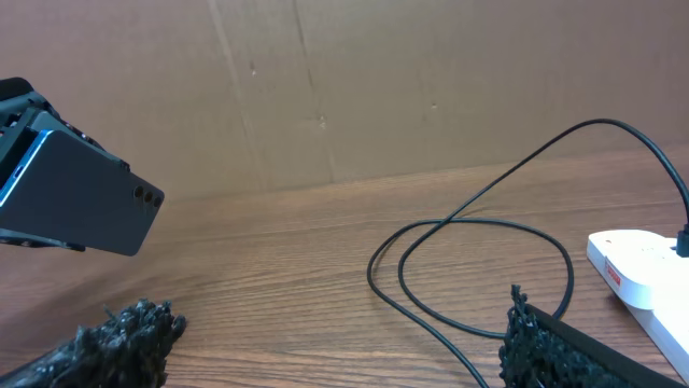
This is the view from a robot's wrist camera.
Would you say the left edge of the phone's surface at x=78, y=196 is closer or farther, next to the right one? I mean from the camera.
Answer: Closer
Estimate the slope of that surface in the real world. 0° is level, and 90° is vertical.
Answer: 69 deg
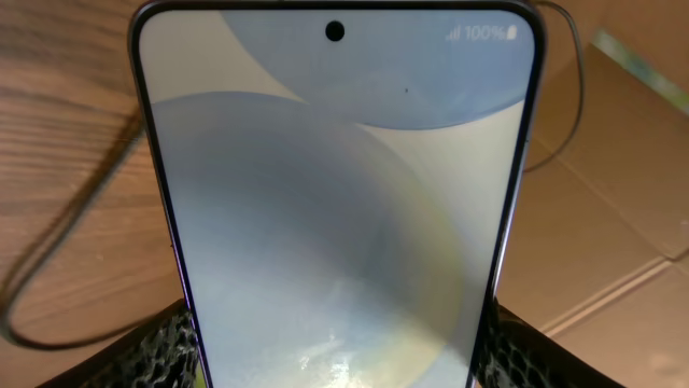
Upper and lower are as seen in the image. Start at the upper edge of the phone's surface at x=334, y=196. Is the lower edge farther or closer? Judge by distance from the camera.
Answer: Farther
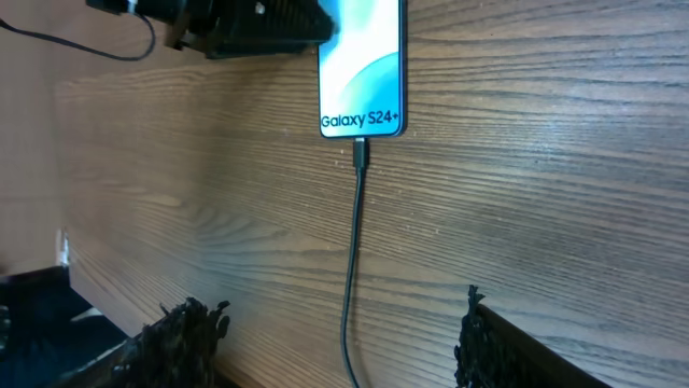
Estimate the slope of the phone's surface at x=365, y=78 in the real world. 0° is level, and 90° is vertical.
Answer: 1 deg
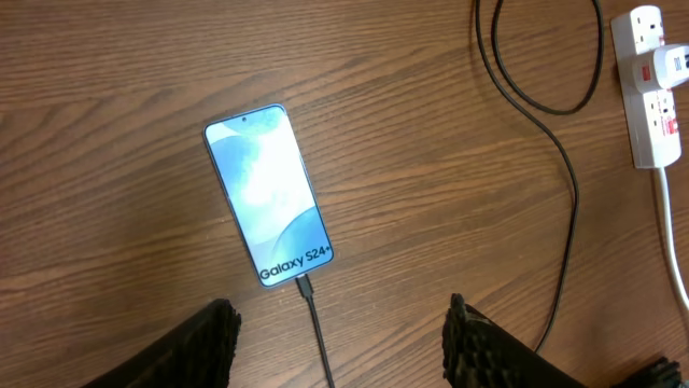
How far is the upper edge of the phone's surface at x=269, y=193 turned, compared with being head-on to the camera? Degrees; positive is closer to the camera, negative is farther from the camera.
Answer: 3
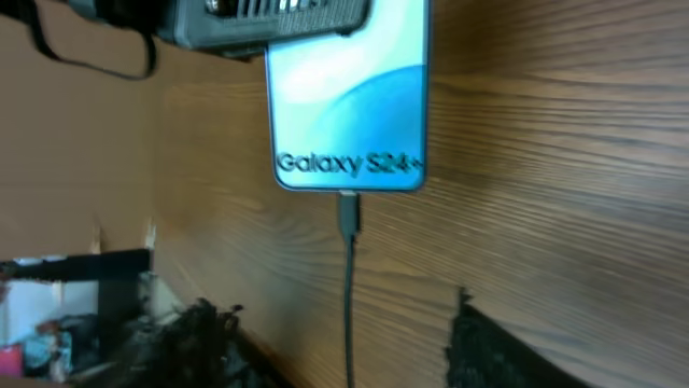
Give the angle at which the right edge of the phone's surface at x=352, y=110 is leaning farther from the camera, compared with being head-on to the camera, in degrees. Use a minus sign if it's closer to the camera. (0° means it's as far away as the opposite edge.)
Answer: -11
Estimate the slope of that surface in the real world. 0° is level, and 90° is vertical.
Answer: 35 deg
